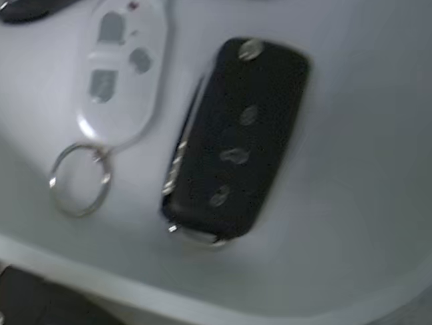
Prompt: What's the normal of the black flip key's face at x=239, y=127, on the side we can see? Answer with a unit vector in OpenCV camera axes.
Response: [0.34, -0.31, -0.89]

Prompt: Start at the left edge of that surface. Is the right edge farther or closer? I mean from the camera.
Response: Farther.

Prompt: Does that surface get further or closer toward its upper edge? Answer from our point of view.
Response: Further.

